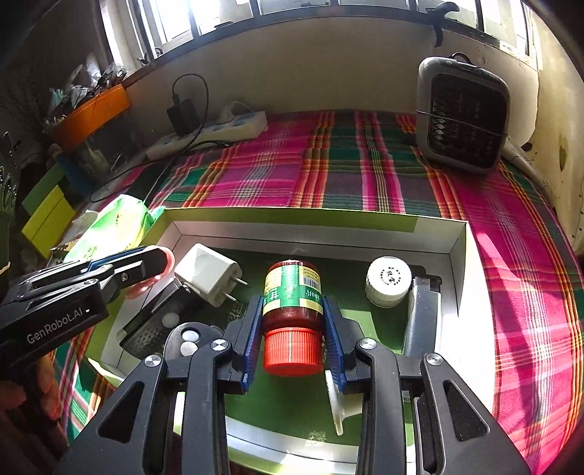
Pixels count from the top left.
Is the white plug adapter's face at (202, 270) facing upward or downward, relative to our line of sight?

Up.

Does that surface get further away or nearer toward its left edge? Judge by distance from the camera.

Further away.

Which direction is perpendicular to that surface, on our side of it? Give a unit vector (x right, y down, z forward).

x=-0.13, y=-0.64, z=-0.76

